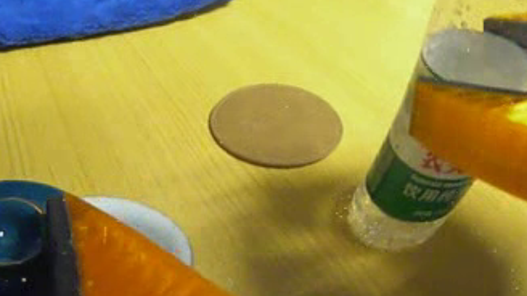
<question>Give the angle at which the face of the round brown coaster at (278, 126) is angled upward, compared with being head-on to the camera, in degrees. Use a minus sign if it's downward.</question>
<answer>49</answer>
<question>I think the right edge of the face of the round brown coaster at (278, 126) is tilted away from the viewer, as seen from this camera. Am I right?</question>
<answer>yes</answer>
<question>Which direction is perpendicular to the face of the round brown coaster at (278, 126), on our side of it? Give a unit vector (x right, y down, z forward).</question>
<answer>[0.18, -0.71, -0.68]</answer>
